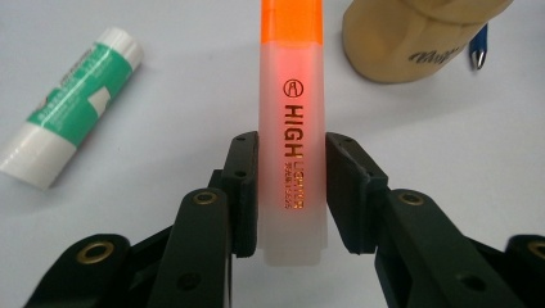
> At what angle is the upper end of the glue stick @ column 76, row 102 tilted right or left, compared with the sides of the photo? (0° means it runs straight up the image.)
37 deg right.
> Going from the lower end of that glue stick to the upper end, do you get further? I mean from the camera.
Yes.
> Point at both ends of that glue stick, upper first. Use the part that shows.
column 127, row 34 and column 17, row 179
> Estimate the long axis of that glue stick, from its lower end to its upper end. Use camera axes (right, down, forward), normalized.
[0.34, -0.86, 0.37]
